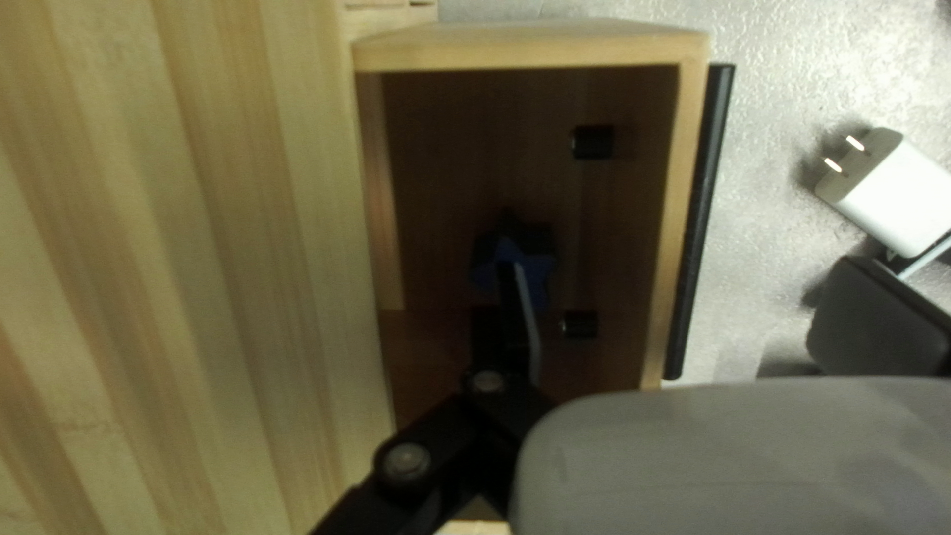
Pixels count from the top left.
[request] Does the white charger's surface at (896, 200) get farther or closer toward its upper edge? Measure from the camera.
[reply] Closer.
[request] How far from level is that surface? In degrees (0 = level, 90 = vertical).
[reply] 1 degree.
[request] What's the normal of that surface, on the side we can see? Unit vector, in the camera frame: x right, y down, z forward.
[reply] [-0.07, 0.44, -0.90]
